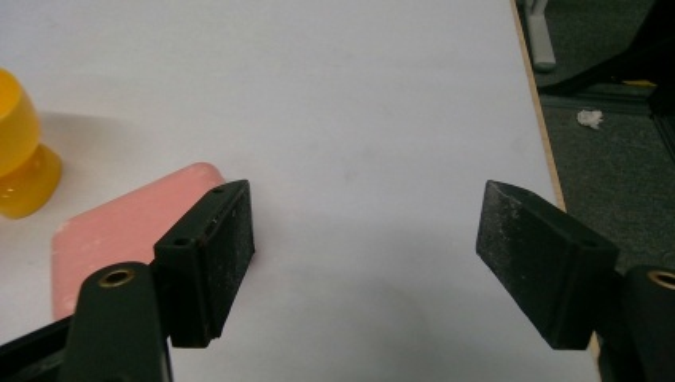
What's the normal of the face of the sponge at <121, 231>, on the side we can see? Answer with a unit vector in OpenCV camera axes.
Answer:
(-0.10, -0.57, -0.81)
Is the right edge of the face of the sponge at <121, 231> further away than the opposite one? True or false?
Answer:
false
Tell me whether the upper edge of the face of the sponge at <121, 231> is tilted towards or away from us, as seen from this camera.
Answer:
away
